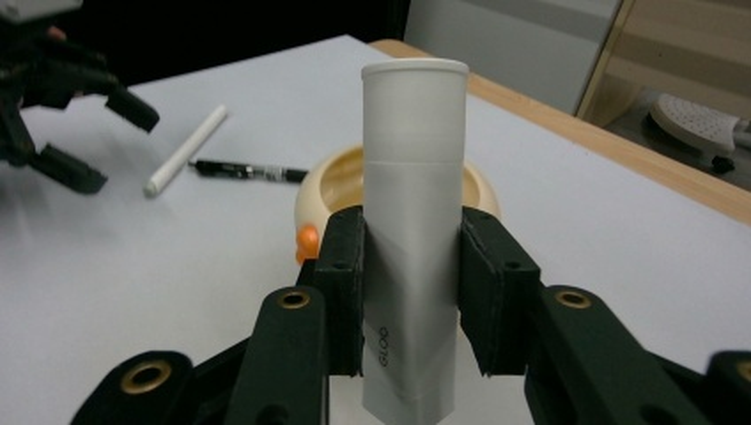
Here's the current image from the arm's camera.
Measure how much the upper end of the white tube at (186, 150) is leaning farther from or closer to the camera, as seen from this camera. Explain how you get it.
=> Ends: upper (226, 108); lower (146, 194)
Axis, lower to upper (right, down, forward): (0.15, -0.66, 0.73)
Result: farther by 44°
